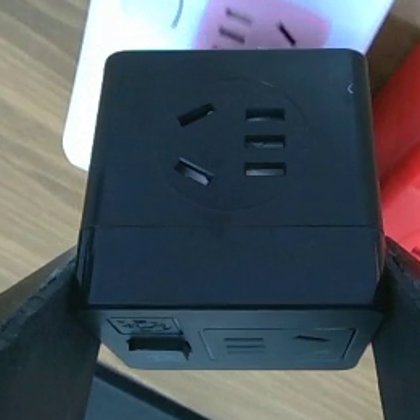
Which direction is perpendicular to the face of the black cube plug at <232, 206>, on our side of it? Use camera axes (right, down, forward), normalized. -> (-0.09, -0.34, -0.94)
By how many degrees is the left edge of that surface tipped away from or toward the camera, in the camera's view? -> away by 4 degrees
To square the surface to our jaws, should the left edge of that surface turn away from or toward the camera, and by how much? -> turn it toward the camera by 1 degree
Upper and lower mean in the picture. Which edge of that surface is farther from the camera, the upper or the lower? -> upper
